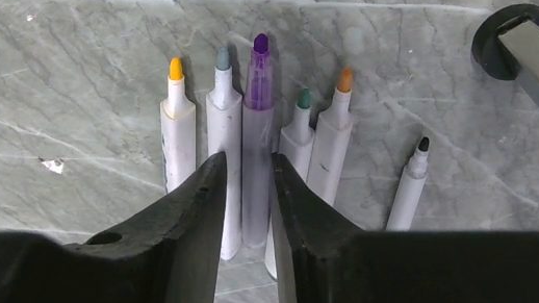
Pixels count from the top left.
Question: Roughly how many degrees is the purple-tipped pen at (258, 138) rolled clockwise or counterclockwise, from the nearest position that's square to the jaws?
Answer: Clockwise by 2°

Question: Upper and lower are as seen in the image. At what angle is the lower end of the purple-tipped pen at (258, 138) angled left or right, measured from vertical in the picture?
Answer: Left by 2°

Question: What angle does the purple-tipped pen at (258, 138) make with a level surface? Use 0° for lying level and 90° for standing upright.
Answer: 1°

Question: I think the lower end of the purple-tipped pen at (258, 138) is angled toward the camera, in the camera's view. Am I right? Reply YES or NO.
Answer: NO

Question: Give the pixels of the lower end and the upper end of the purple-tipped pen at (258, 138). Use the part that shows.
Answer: (254, 247) and (262, 33)

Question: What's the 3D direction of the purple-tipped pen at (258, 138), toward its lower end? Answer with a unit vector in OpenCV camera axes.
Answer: (-0.05, 0.75, 0.67)

